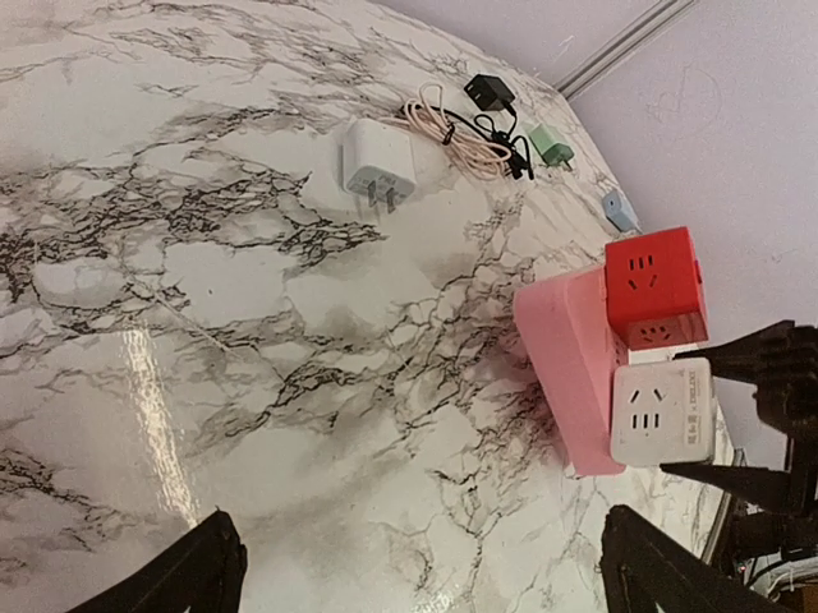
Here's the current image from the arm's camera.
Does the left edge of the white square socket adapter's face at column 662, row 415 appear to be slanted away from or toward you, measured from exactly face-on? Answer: Away.
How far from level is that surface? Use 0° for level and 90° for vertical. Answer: 76 degrees.
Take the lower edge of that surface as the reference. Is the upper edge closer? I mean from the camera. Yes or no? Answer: No.
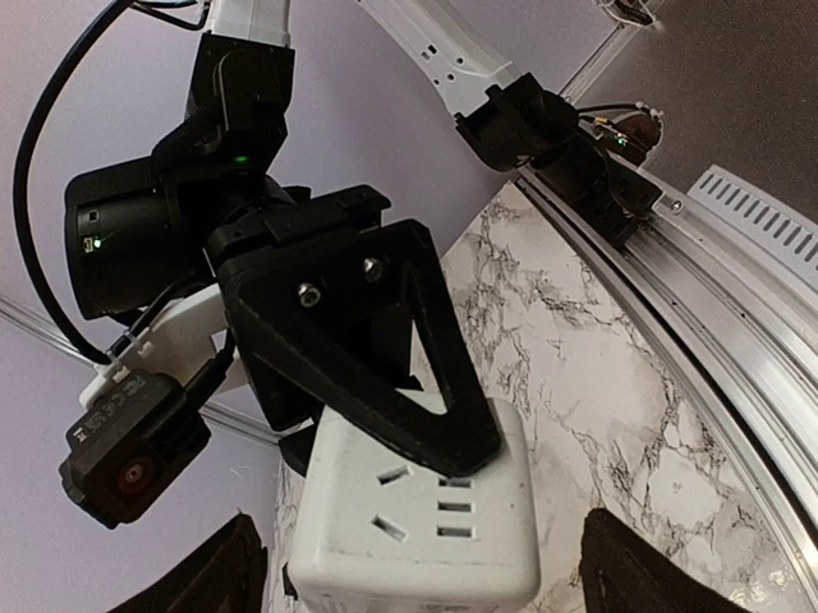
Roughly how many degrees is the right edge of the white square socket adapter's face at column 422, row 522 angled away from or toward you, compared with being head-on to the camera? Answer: Away by 7 degrees.
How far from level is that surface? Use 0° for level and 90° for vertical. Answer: 58 degrees.
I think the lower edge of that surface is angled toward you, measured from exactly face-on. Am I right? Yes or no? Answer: Yes.
